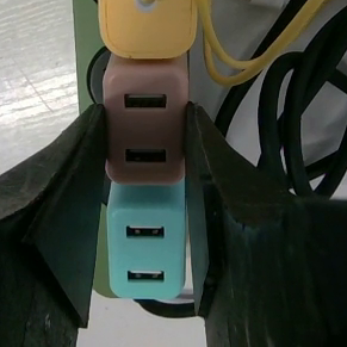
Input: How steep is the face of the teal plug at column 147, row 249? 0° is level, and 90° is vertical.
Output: 2 degrees
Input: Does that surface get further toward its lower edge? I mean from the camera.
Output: yes
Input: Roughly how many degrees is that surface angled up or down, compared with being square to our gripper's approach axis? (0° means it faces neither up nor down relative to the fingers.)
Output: up by 34 degrees
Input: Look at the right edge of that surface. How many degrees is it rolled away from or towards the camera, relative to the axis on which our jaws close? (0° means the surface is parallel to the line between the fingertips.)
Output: away by 2 degrees
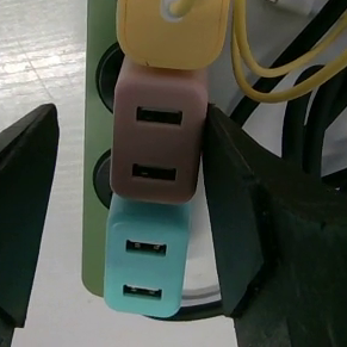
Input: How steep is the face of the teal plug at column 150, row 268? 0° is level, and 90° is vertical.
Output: 6 degrees
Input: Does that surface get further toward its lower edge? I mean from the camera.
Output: yes
